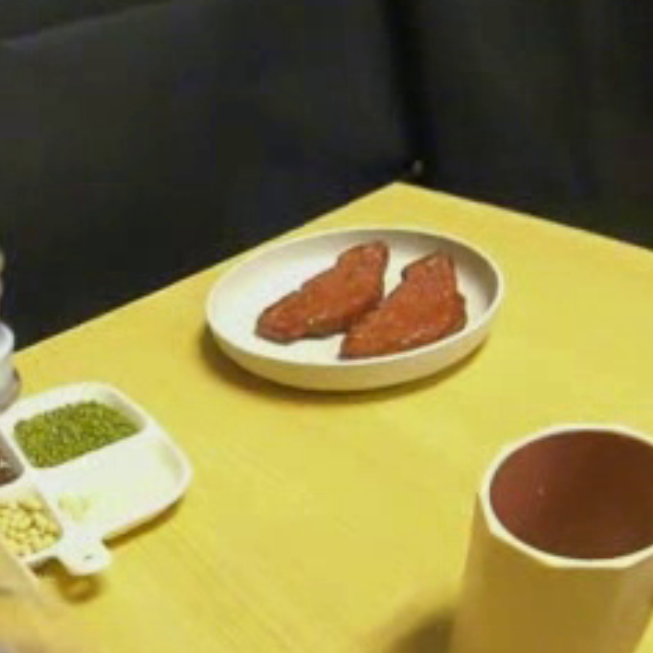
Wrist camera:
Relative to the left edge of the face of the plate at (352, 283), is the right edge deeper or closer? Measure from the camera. Closer
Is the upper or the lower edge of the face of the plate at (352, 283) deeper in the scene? Upper
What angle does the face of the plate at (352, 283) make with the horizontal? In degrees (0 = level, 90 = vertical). 5°
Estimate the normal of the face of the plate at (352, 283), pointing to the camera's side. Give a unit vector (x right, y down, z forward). [-0.09, -0.84, -0.54]
